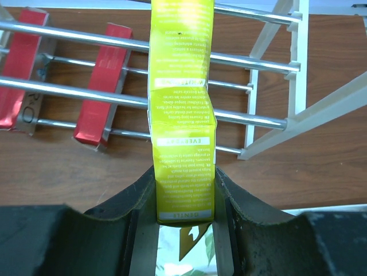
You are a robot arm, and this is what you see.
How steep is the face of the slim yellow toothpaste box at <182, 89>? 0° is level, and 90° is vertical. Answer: 16°
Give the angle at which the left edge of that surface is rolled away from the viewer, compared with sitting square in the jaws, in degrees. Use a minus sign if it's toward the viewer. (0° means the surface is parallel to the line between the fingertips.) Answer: -2
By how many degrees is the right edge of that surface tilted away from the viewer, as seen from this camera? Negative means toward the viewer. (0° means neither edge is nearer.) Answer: 1
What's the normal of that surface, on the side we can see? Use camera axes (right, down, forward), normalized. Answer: [0.02, 0.04, -1.00]
